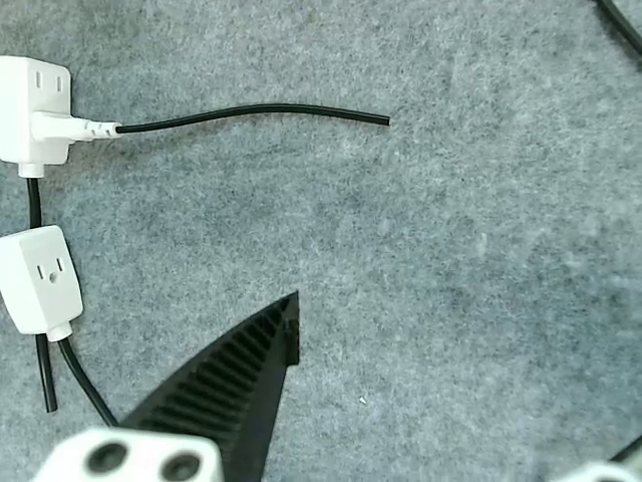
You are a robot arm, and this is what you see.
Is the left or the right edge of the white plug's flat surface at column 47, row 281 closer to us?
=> Left.
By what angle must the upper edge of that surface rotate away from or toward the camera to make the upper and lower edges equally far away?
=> Turn it toward the camera by 4 degrees.
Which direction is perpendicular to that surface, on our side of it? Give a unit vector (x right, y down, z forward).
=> x=0.95, y=-0.10, z=-0.28
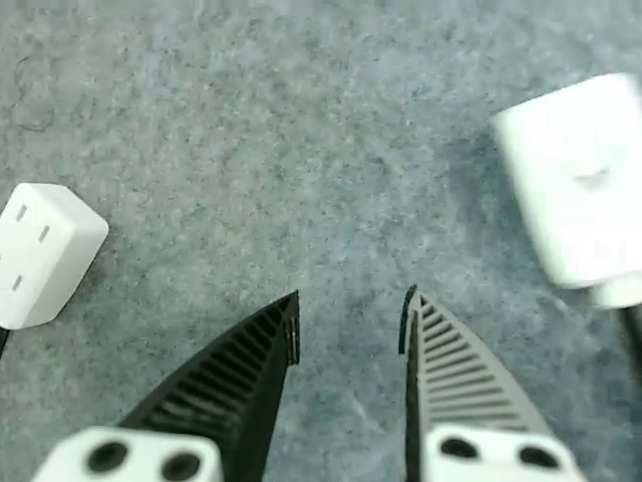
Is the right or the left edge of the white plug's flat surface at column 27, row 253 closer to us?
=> Right.
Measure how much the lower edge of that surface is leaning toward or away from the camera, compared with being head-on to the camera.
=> Away by 5 degrees.
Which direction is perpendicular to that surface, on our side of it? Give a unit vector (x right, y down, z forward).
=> x=-0.20, y=0.04, z=-0.98
